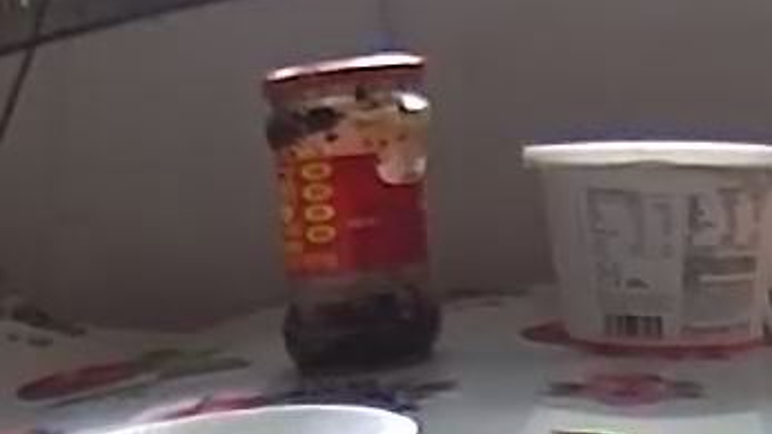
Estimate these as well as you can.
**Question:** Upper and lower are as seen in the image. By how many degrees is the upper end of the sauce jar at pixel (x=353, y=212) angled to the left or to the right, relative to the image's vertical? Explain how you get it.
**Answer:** Ends: upper (x=348, y=56); lower (x=362, y=370)
Result: 2 degrees to the left.

